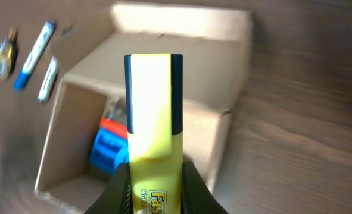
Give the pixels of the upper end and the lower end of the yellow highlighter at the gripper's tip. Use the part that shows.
[155, 53] and [156, 213]
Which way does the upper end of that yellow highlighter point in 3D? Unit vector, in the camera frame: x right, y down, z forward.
[0.01, -0.99, -0.15]
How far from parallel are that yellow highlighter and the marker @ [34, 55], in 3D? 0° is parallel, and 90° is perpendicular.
29°.
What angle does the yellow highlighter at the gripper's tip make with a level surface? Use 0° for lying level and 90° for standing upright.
14°.
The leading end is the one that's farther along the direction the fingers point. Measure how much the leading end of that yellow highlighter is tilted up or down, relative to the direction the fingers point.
Up by 74°.
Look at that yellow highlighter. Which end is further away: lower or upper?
The lower end.
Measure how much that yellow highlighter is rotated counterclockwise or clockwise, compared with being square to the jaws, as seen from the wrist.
Counterclockwise by 1°.
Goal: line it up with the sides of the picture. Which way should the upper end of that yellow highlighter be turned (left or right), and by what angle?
0°.
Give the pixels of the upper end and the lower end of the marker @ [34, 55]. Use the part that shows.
[52, 20] and [17, 90]
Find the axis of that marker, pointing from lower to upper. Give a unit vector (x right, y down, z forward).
[0.48, -0.88, -0.01]
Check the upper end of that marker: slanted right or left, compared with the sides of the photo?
Right.
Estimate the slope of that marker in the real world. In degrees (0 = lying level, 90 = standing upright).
1°.
